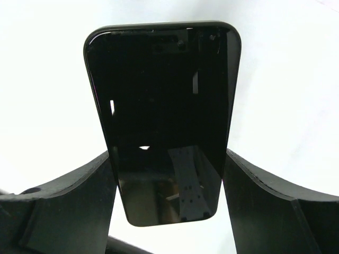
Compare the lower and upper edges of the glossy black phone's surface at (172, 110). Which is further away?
The lower edge.
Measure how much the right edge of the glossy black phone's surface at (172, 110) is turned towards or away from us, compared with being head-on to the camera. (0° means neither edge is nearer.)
3° away from us.
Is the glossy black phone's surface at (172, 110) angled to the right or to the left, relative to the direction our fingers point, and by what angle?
3° to the right.
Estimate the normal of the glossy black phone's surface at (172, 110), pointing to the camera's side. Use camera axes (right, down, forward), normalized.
[0.04, 0.46, -0.89]
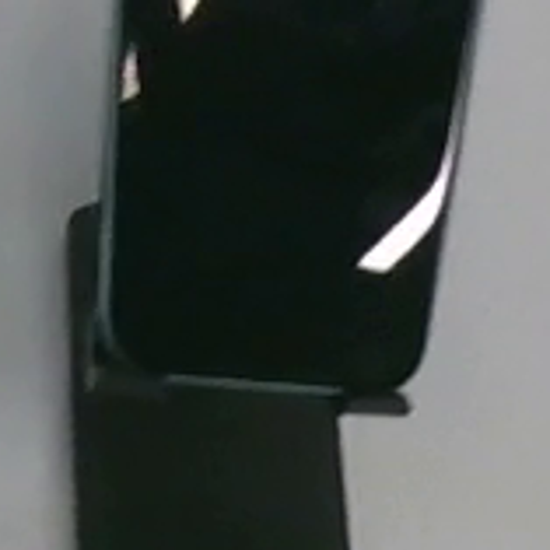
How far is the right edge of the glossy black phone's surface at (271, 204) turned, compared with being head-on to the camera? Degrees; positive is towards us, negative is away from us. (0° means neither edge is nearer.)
-9
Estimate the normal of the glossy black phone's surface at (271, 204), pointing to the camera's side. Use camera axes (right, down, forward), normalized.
[0.15, 0.21, -0.97]
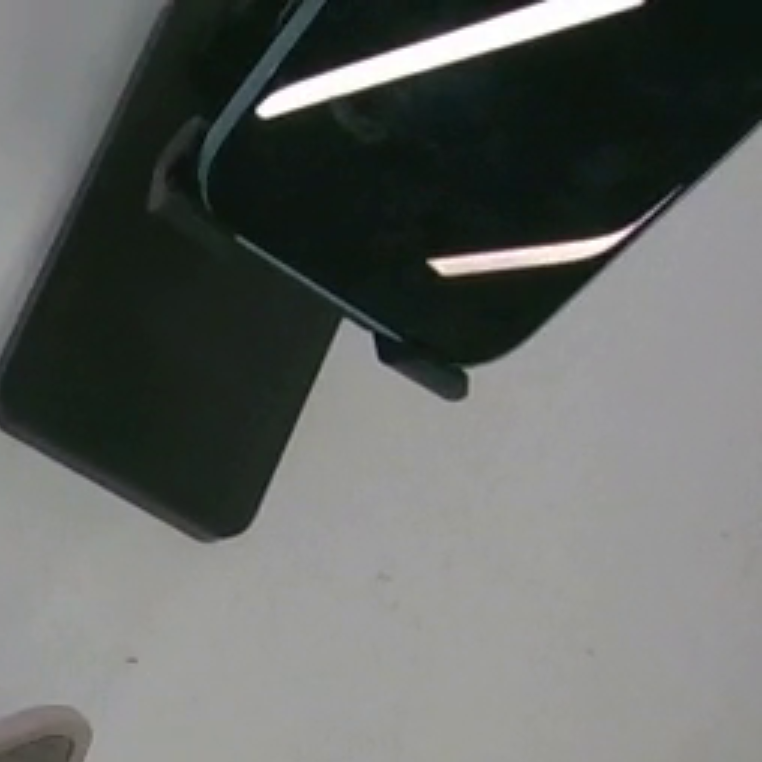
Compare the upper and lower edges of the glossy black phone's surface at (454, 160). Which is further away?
The lower edge.
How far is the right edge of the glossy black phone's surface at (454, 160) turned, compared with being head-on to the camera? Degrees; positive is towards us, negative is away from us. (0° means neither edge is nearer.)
-13
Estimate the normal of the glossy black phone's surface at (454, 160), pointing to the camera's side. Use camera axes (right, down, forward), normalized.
[0.17, 0.46, -0.87]
